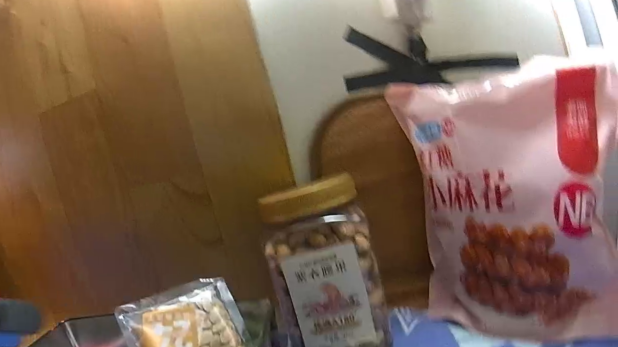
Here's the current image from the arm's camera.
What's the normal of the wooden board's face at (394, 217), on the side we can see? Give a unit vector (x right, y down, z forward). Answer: [-0.13, 0.11, -0.98]
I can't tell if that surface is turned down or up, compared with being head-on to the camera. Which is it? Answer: Down
